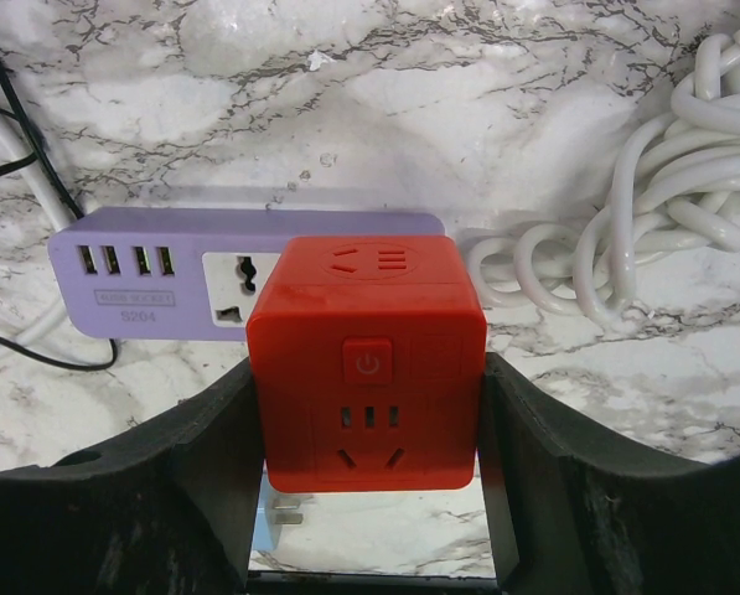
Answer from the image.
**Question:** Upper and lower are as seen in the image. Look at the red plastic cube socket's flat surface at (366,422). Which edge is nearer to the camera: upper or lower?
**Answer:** upper

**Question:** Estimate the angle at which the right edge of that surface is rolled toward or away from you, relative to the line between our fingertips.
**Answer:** away by 4°

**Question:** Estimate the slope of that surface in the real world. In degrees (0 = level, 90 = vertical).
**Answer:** 5°

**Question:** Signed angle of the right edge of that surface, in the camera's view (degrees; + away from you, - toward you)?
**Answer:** 0

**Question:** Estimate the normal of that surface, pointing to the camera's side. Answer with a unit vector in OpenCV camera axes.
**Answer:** [0.01, 0.39, -0.92]

